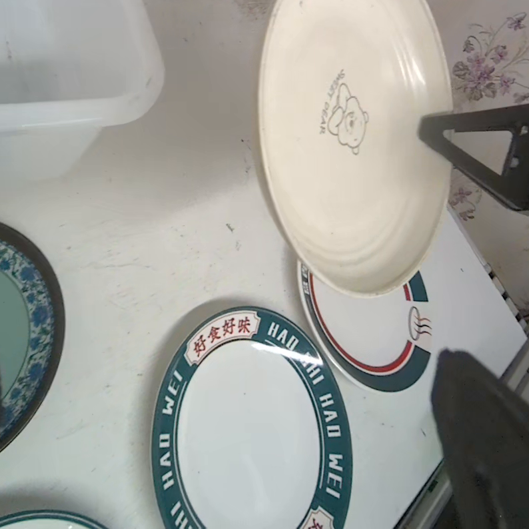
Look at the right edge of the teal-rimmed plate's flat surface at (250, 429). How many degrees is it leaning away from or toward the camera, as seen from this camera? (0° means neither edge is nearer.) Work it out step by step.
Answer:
Normal (right, down, forward): (0.55, -0.26, -0.80)
Result: Away by 31°.
